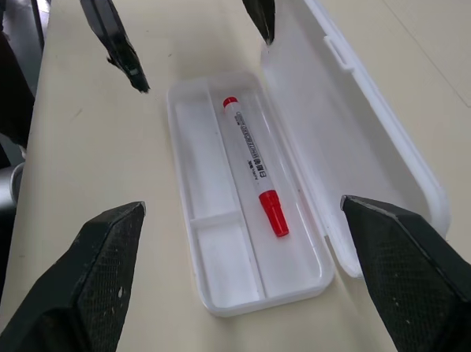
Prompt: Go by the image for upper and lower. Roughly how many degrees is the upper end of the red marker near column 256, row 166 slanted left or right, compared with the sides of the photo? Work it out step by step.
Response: Ends: upper column 228, row 97; lower column 284, row 235
Result: Left by 22°

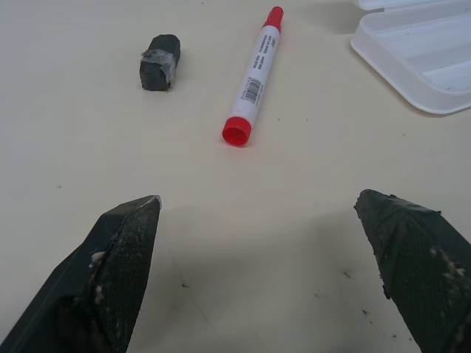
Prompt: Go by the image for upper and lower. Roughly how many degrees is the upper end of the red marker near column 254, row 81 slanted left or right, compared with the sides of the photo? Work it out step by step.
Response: Ends: upper column 279, row 6; lower column 233, row 145
Result: Right by 19°

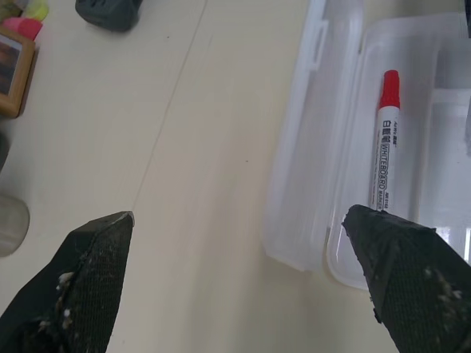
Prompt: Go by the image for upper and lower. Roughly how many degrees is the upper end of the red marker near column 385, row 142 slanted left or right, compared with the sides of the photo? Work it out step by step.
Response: Ends: upper column 390, row 70; lower column 380, row 210
Result: Right by 4°

